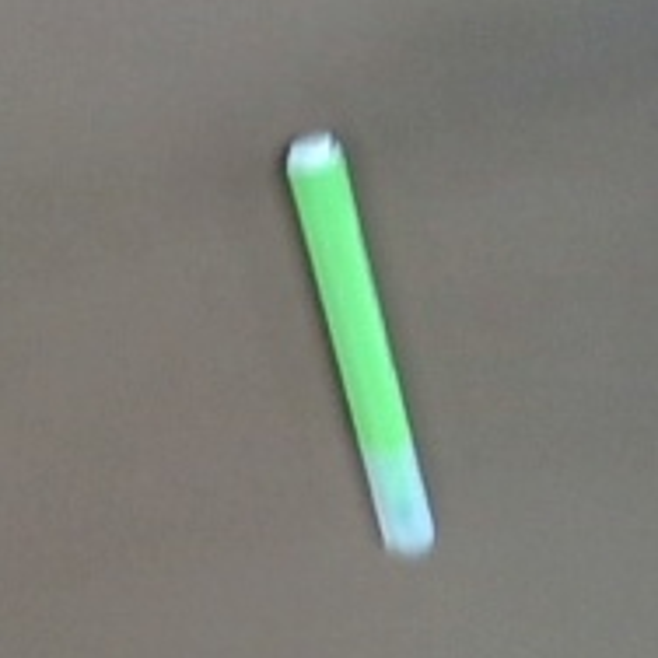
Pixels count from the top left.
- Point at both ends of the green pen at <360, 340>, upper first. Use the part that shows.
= <307, 135> and <414, 555>
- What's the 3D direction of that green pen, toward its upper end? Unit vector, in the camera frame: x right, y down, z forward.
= x=-0.21, y=-0.87, z=-0.45
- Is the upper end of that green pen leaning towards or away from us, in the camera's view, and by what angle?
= 28° towards
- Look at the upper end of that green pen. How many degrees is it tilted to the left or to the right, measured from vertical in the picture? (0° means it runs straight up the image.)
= 14° left
